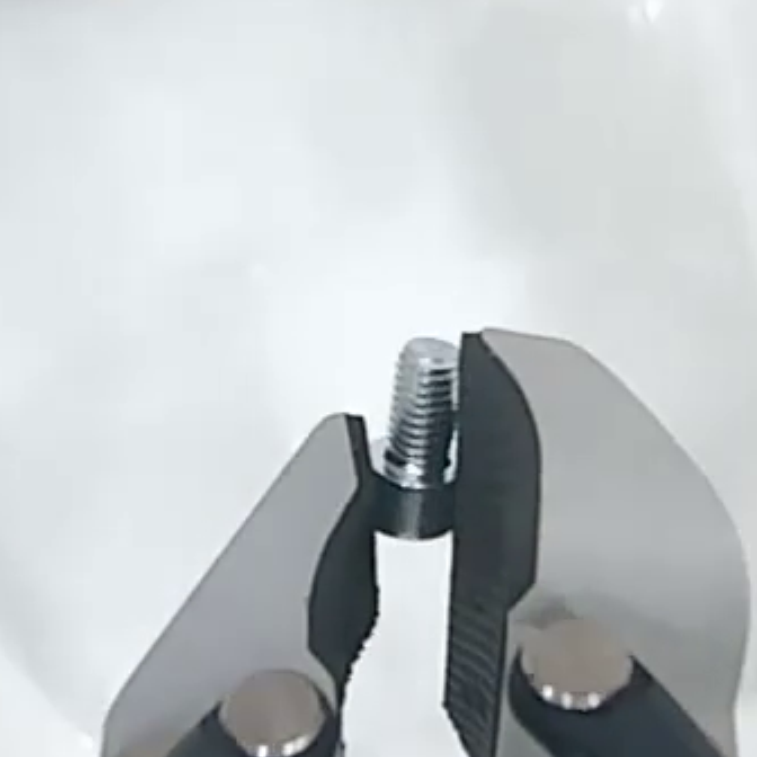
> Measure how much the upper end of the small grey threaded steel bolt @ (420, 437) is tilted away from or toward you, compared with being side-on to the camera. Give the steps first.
Ends: upper (428, 336); lower (411, 540)
Axis, lower to upper (right, down, forward): (0.09, -0.97, 0.22)
Result: away from me by 10°
